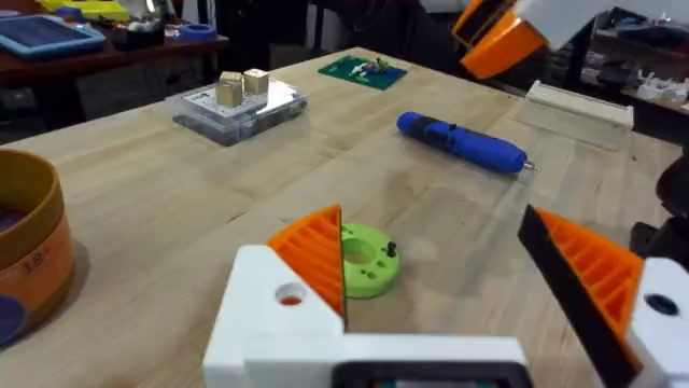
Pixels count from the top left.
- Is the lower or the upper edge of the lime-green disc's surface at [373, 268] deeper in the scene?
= The upper edge
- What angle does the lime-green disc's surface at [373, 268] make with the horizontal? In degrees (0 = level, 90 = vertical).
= 1 degree
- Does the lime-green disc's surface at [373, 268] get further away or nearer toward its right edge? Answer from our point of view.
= Further away
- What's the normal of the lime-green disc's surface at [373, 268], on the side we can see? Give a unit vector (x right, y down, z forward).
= x=0.14, y=-0.82, z=-0.56
